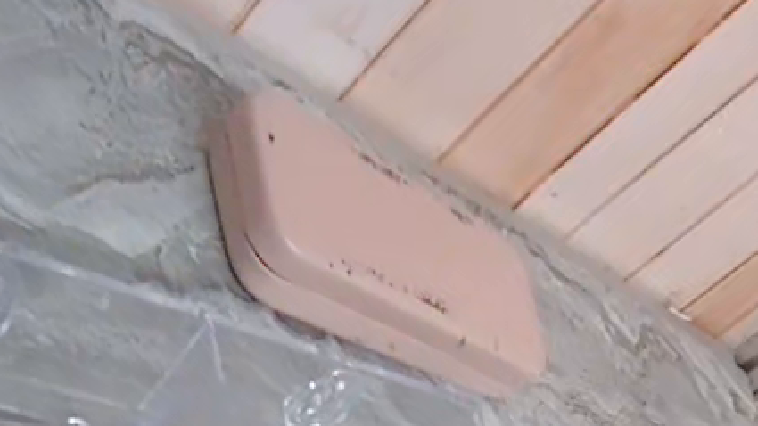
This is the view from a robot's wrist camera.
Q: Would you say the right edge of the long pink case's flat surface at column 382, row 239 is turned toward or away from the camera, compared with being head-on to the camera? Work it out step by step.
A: Normal (right, down, forward): x=0.69, y=-0.50, z=-0.52
Result: Away from the camera
